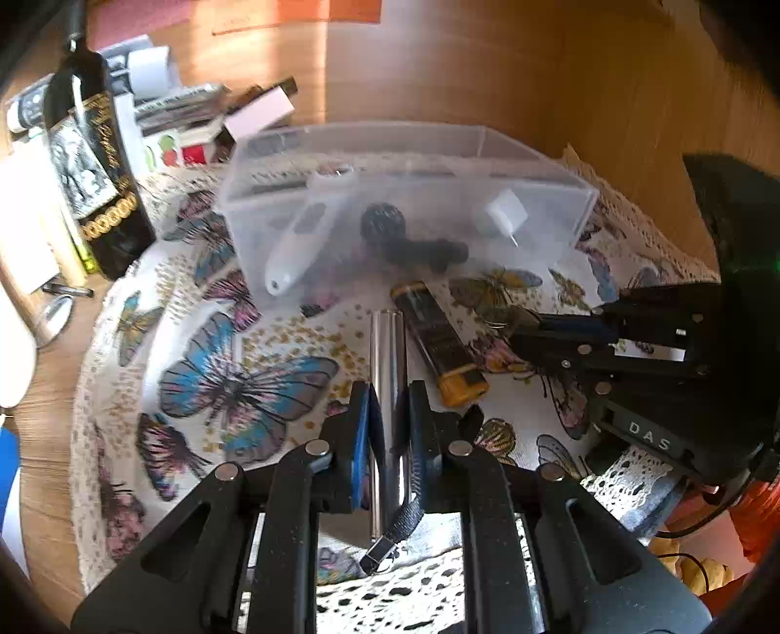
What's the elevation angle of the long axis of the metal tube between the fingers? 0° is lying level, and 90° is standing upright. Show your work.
Ends: lower x=388, y=539; upper x=389, y=309
Axis, upper to lower (right, down, forward): (0.00, 0.89, -0.45)
Up: (0.08, -0.65, -0.76)
Result: 14°.
